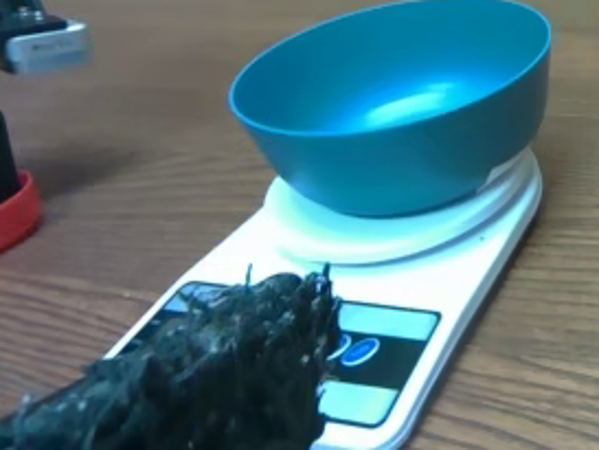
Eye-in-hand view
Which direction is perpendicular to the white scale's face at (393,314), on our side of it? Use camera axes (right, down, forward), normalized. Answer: x=-0.33, y=-0.73, z=-0.59
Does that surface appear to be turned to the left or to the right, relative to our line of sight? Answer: Left.
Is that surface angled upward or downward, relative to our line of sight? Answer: Up.
